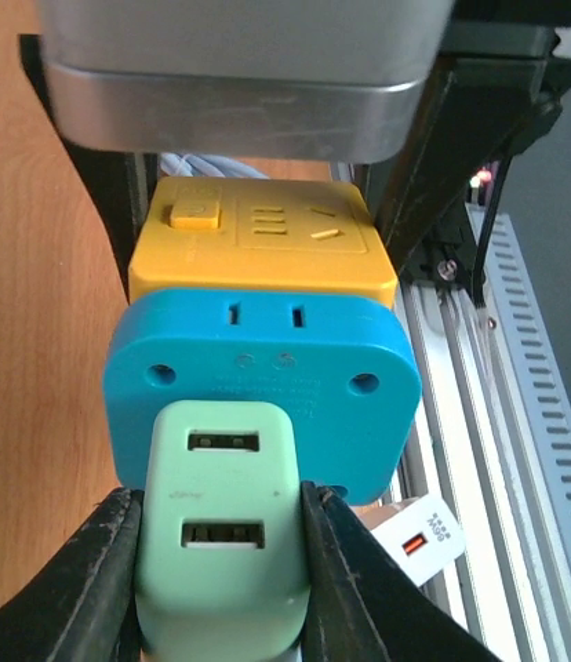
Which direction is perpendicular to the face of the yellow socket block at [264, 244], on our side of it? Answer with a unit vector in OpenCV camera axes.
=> x=0.11, y=-0.76, z=-0.64
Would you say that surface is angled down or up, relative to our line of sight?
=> Up
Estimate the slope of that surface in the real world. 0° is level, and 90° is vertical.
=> 27°
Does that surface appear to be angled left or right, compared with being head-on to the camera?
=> Right
